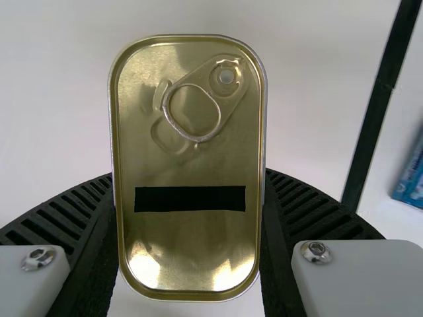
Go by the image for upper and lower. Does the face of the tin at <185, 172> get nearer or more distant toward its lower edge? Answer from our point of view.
more distant
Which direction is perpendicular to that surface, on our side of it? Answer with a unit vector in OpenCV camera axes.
(-0.04, 0.10, -0.99)
